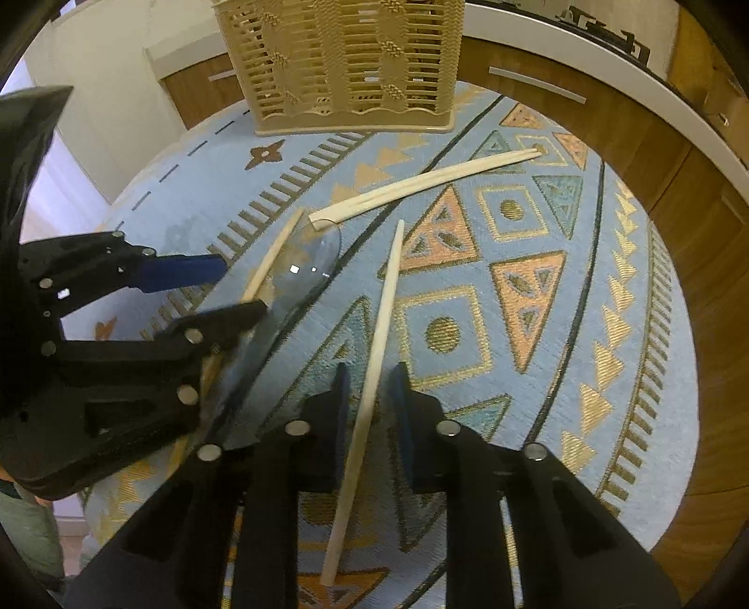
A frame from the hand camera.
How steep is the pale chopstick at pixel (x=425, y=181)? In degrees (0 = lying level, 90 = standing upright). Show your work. Ends: right (x=540, y=150); left (x=311, y=224)
Axis, left to right (right, down, forward): [0.89, -0.42, 0.14]
Up: [-0.05, -0.41, -0.91]
Result: 0°
